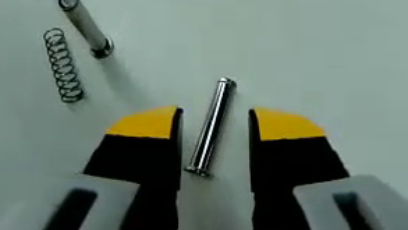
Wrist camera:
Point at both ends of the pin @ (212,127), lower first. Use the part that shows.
(196,175) and (227,78)
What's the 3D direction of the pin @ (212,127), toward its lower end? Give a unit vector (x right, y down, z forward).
[-0.30, 0.93, -0.19]
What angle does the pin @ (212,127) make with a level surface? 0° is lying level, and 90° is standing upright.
1°
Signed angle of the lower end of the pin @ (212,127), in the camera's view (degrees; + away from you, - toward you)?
-9
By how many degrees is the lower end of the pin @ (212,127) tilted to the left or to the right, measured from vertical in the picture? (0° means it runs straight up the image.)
to the left by 18°
